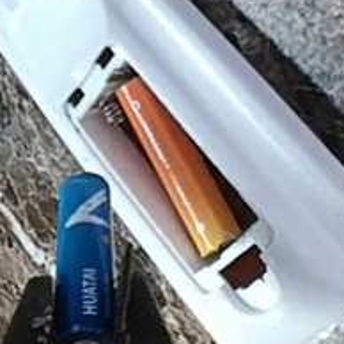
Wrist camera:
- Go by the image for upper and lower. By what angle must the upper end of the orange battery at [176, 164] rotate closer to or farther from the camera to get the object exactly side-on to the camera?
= turn it 4° closer to the camera
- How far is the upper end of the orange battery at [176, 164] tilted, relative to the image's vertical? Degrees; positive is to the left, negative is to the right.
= 30
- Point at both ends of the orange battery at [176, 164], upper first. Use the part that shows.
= [129, 81] and [224, 248]
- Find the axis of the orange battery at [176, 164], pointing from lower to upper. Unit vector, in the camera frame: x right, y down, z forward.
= (-0.49, -0.87, 0.07)
